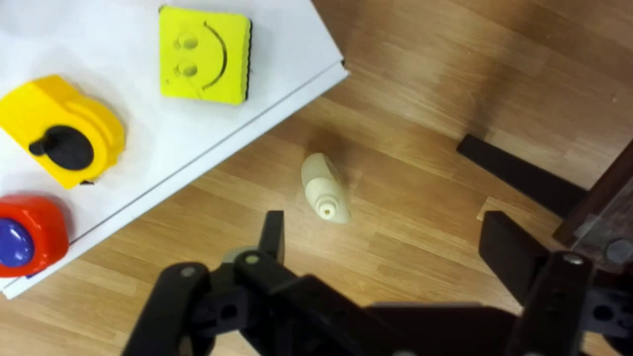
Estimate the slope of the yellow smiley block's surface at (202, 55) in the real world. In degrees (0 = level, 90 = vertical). 1 degree
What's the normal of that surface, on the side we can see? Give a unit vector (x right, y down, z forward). (-0.02, 0.28, -0.96)
